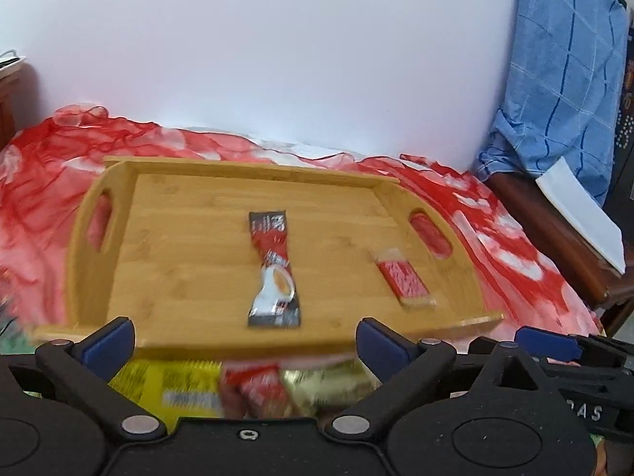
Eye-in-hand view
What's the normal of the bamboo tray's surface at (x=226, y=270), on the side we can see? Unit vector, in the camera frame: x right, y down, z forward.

[0.25, -0.79, -0.56]

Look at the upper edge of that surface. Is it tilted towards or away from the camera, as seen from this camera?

away

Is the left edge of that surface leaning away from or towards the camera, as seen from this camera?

towards

